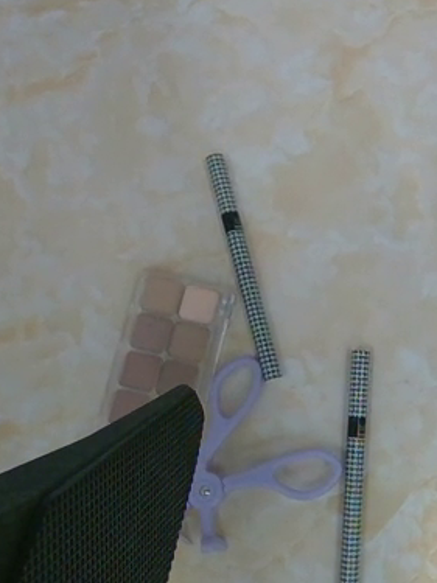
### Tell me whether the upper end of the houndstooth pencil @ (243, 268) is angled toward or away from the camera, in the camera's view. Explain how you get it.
Ends: upper (213, 154); lower (273, 379)
Axis, lower to upper (right, down, forward): (-0.24, -0.94, 0.24)
Result: away

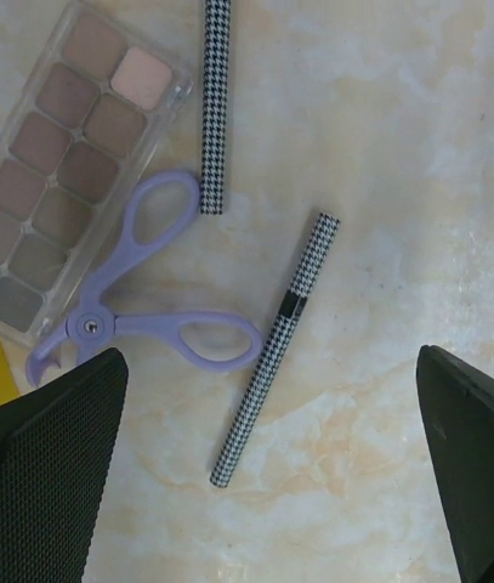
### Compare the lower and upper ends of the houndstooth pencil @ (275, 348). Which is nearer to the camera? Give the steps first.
Ends: upper (330, 215); lower (217, 486)
Axis, lower to upper (right, down, forward): (0.36, -0.91, -0.18)
Result: upper

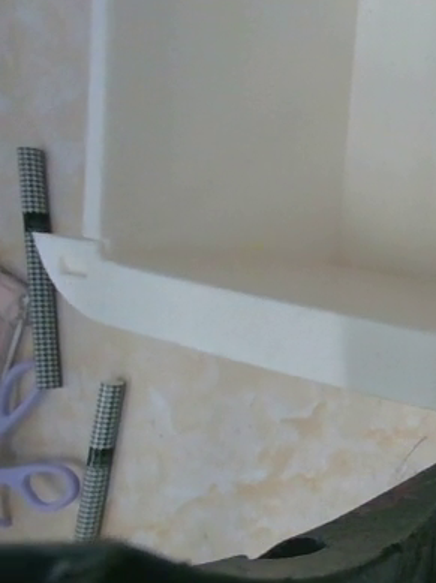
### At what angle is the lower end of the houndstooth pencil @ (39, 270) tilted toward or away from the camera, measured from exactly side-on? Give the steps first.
Ends: lower (48, 389); upper (28, 147)
Axis, upper to lower (right, down, forward): (0.05, 1.00, -0.08)
Result: 6° toward

